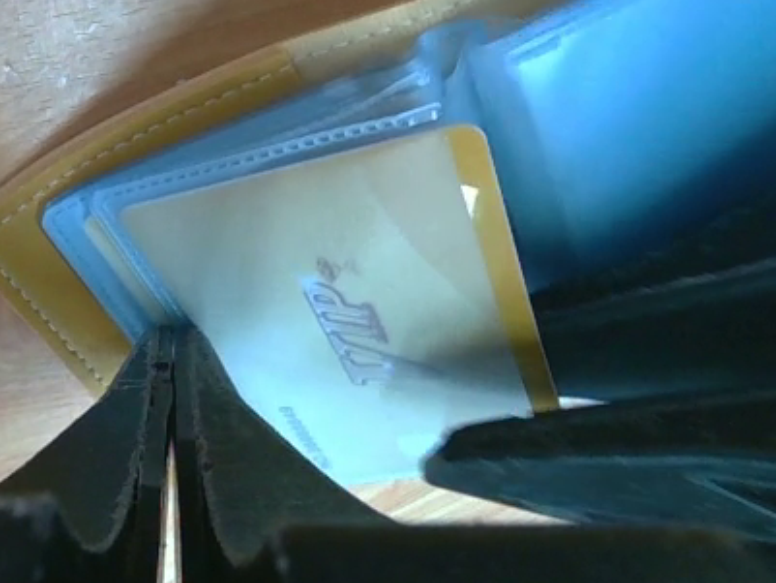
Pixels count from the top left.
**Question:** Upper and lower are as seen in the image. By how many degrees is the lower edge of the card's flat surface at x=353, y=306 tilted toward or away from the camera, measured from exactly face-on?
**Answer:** 40° away

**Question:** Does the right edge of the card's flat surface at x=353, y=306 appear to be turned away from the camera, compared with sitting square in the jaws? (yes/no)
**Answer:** no

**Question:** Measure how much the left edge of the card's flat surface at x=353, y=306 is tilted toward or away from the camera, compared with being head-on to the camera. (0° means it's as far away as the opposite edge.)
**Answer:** 7° away

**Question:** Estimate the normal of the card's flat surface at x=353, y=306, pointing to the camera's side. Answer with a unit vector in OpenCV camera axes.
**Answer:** x=-0.05, y=0.63, z=-0.77

